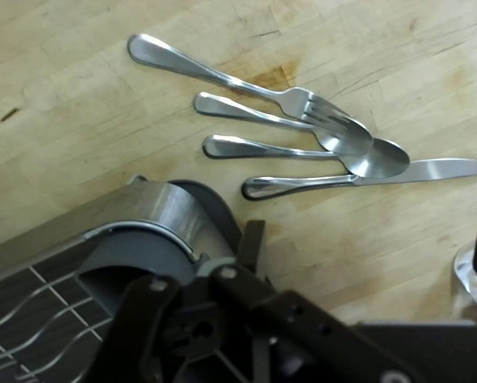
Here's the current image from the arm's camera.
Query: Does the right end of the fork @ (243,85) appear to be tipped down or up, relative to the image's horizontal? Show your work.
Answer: Ends: right (347,121); left (127,44)
Result: Down.
